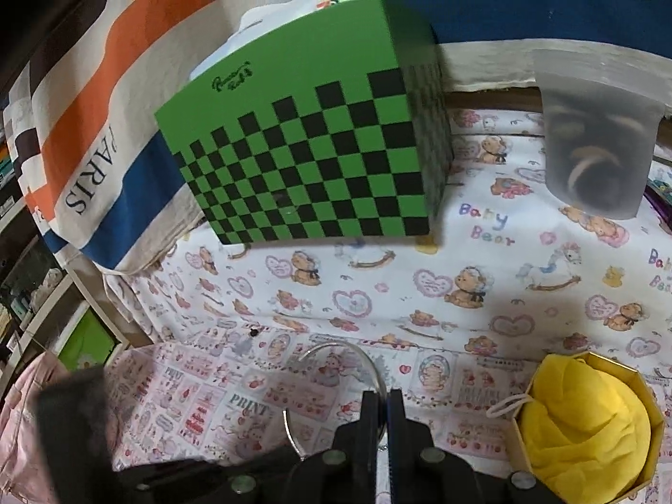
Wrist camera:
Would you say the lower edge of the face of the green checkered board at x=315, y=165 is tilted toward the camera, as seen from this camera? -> no
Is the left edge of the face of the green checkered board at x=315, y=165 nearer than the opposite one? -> no
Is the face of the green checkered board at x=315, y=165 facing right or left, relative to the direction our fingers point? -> left
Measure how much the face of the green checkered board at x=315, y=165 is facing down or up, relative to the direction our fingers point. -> 40 degrees down
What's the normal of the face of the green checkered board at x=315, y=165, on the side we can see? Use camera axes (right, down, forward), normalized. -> x=-0.39, y=0.63, z=-0.68
